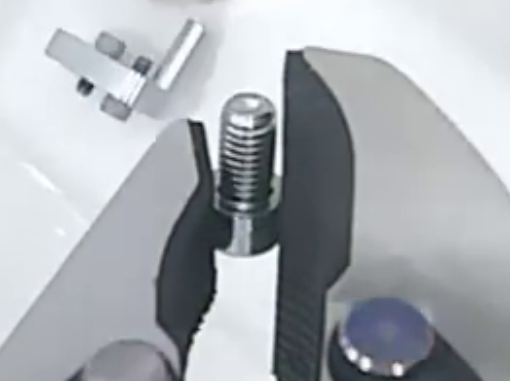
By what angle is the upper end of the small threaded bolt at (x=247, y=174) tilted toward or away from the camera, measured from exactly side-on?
13° toward the camera
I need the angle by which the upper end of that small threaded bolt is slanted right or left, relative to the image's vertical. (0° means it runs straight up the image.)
0°
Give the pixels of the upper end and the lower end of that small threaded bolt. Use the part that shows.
(x=247, y=92) and (x=248, y=257)
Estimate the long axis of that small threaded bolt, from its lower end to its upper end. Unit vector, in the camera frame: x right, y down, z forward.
[-0.01, -0.97, -0.25]
